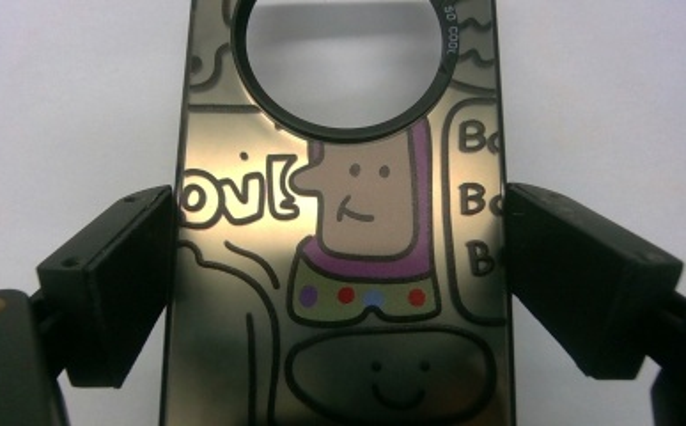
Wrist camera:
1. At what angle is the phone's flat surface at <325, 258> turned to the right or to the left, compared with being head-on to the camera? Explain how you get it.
Normal (right, down, forward): x=0.08, y=-0.15, z=-0.99
Result: 2 deg right.
